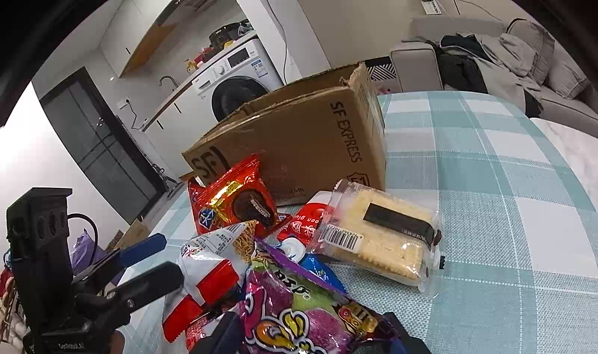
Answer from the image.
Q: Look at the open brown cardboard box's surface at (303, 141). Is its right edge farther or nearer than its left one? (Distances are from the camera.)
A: nearer
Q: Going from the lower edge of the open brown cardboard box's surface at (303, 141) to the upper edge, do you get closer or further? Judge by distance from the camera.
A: closer
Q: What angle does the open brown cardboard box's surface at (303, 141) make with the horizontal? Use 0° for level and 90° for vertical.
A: 89 degrees
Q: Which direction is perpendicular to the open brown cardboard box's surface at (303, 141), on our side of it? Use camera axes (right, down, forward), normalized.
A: x=-0.32, y=0.59, z=-0.74
